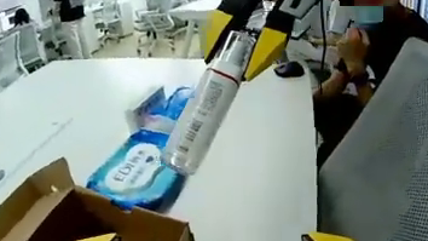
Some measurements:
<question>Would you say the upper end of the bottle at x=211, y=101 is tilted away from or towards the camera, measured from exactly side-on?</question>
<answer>away</answer>
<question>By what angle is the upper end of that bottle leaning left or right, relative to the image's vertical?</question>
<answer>right by 28°</answer>
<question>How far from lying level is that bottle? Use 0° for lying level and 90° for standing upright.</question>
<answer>41°</answer>
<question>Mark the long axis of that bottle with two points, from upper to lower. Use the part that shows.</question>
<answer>x=247, y=34 and x=175, y=170</answer>
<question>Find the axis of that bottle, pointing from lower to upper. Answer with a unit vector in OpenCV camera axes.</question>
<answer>x=0.45, y=-0.88, z=0.15</answer>
